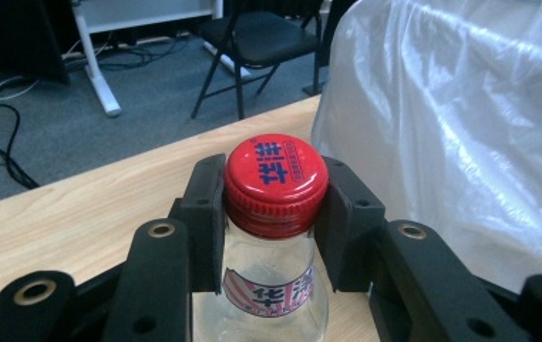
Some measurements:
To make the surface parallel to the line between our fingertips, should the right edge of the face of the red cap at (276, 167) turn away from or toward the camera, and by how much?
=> Turn it 1° away from the camera.
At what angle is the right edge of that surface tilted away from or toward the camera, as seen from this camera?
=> 6° away from the camera.
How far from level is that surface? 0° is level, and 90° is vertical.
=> 5°.
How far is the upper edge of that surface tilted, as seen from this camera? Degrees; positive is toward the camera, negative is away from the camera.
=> -49
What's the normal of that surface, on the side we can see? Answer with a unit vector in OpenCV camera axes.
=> x=0.06, y=-0.74, z=-0.67
